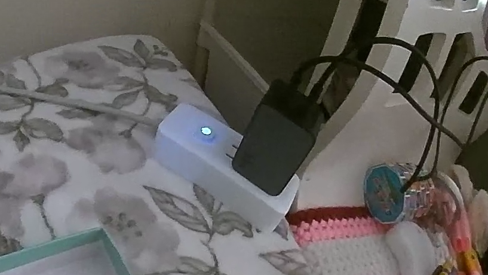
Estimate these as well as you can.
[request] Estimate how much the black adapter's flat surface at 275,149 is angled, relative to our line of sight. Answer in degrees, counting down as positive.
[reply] 36
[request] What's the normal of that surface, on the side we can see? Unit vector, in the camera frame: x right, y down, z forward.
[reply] x=-0.35, y=0.55, z=-0.76
